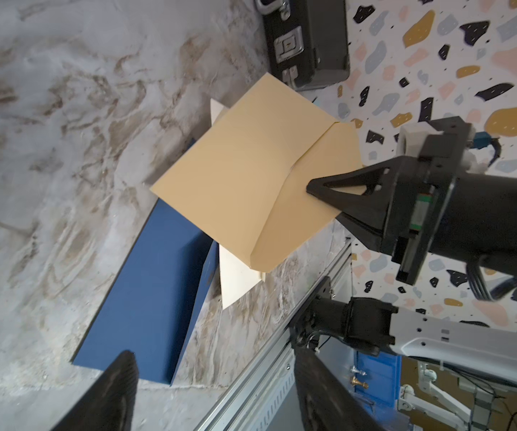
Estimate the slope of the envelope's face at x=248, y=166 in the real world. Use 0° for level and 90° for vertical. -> 40°
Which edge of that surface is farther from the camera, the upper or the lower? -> upper
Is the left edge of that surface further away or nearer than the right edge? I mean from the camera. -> nearer
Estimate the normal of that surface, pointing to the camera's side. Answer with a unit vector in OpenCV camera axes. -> (0.34, -0.33, -0.88)
